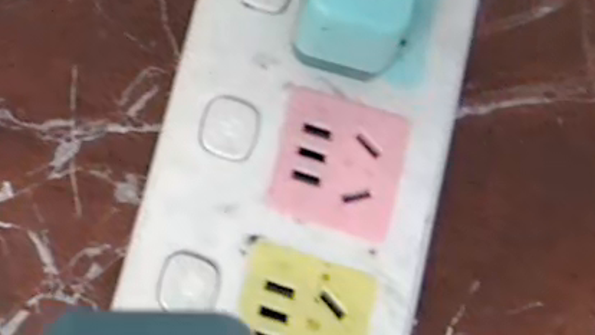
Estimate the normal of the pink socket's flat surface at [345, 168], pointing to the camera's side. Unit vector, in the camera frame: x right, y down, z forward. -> [0.10, -0.12, -0.99]
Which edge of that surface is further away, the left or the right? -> right
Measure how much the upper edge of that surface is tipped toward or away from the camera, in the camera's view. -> 7 degrees away
